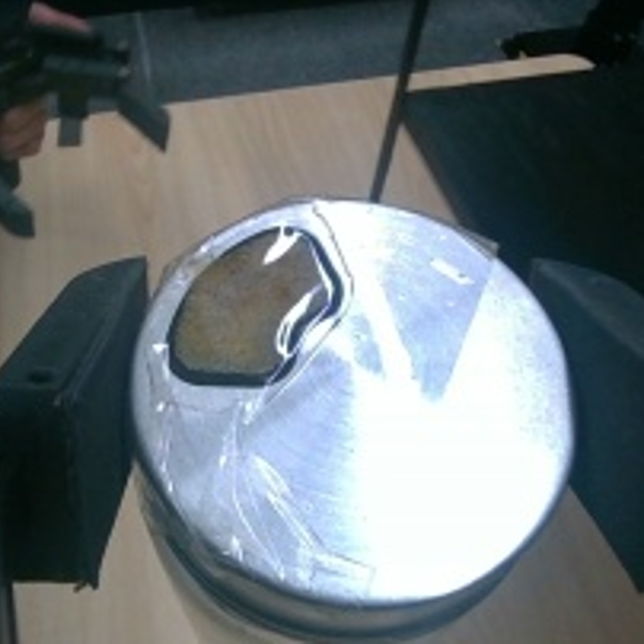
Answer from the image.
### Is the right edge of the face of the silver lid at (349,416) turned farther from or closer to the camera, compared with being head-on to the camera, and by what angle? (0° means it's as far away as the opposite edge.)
6° farther from the camera

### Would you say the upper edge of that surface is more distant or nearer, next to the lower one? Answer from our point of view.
more distant

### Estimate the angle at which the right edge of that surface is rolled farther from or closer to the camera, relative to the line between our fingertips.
0°

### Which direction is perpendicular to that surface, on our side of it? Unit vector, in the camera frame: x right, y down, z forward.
x=0.06, y=-0.48, z=-0.88

